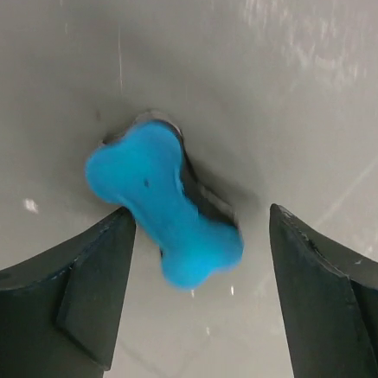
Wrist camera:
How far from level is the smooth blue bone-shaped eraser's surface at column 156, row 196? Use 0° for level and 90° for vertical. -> 5 degrees
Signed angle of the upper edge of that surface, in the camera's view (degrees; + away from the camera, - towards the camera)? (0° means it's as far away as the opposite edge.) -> -22
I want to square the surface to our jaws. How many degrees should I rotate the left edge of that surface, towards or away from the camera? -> Turn it 7 degrees away from the camera
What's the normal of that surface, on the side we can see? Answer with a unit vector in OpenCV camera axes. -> x=0.08, y=0.35, z=-0.93
